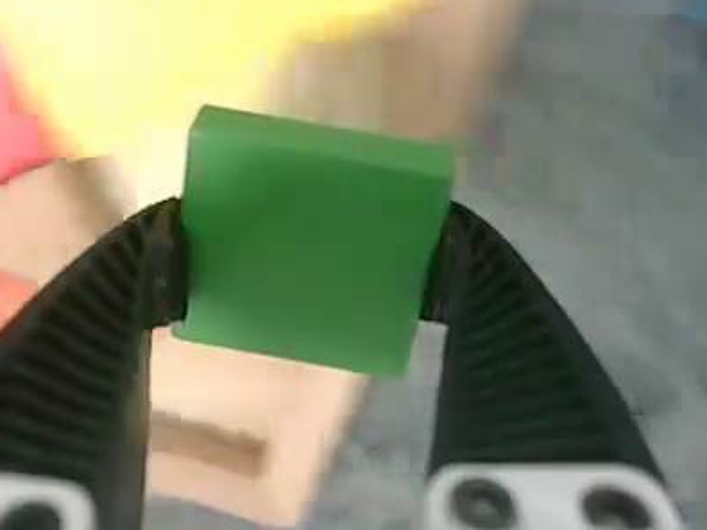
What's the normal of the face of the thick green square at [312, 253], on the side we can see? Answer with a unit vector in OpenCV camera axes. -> [-0.01, 0.53, -0.85]
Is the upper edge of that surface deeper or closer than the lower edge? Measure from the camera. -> Closer
